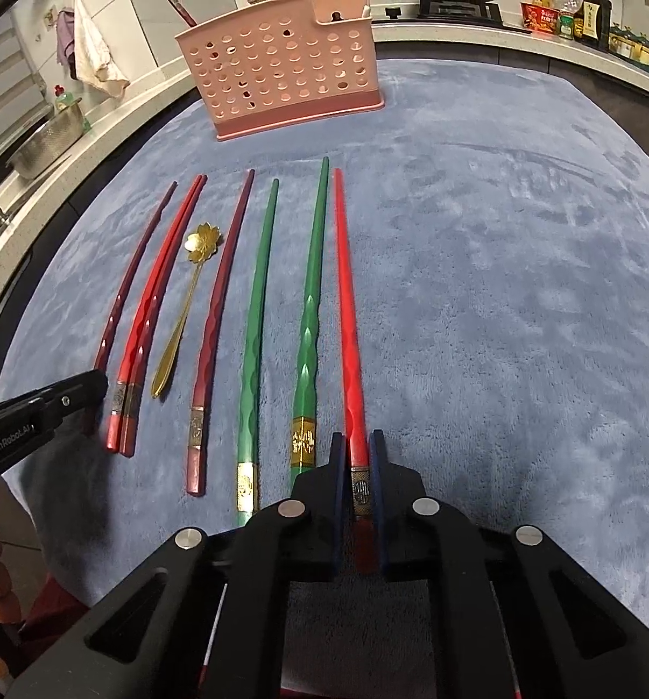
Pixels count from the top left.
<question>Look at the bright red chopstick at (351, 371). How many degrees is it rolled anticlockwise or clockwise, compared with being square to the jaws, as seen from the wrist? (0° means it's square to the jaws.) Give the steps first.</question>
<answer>Ends: upper (338, 168); lower (366, 573)
Axis, lower to upper (right, down, forward): (-0.02, -0.86, 0.50)
Fingers: (0.10, -0.22, 0.97)
Result: 6 degrees anticlockwise</answer>
